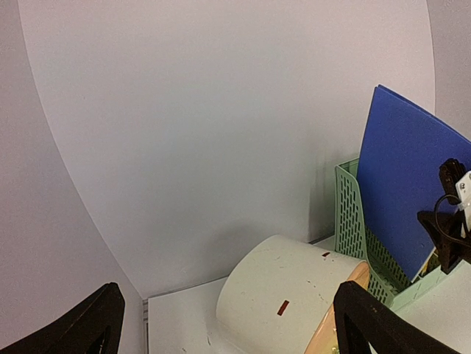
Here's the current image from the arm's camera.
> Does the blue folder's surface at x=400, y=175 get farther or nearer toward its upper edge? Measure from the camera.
Nearer
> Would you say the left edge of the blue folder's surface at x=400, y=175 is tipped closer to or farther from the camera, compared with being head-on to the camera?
Farther
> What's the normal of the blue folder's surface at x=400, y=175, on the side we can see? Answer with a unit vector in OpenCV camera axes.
x=-0.97, y=0.20, z=-0.13
